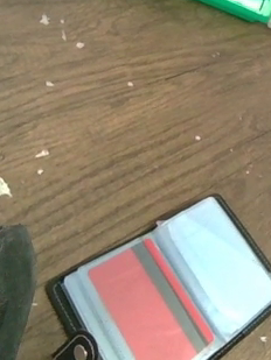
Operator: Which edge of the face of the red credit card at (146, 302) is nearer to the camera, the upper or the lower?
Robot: lower
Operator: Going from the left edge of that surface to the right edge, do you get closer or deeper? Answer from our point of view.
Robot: deeper
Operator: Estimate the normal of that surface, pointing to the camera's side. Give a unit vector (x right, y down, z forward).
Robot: (0.27, -0.51, -0.82)
